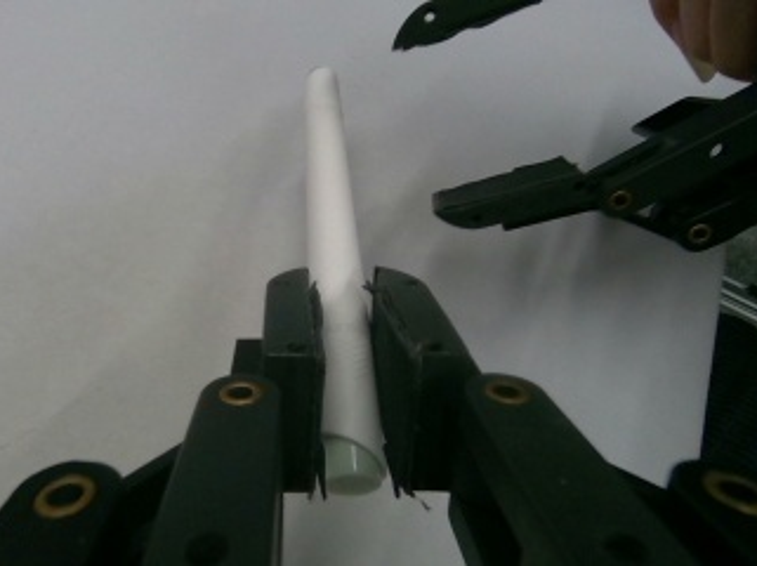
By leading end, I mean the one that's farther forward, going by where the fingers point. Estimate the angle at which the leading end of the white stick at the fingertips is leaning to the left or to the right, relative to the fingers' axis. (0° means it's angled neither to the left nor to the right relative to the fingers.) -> to the left by 1°
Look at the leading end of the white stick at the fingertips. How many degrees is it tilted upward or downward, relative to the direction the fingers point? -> upward by 33°
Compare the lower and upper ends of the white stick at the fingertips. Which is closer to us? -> the lower end
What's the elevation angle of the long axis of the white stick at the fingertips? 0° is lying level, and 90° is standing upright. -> 5°
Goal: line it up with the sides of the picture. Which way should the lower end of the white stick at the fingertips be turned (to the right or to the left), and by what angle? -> turn it to the left by 5°
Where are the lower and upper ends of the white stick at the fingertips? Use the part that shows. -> x=357, y=494 and x=319, y=69
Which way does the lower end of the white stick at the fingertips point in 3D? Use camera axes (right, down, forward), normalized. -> [0.12, 0.78, -0.62]
